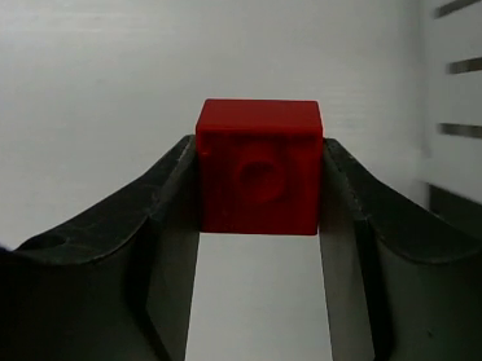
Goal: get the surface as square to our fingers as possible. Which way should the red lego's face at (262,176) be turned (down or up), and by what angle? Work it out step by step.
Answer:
Normal (right, down, forward): x=-0.07, y=0.46, z=-0.88
Fingers: x=0.03, y=-0.87, z=0.49
Result: turn it 33 degrees down
